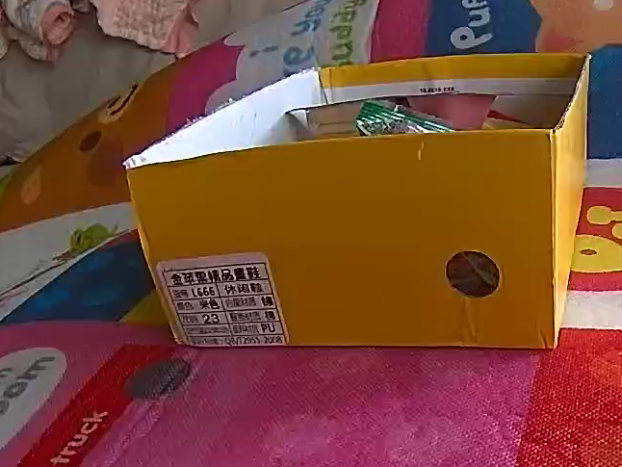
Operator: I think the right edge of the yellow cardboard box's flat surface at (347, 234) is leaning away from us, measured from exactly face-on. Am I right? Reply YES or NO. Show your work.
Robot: Normal (right, down, forward): (-0.35, 0.40, -0.84)
Result: NO
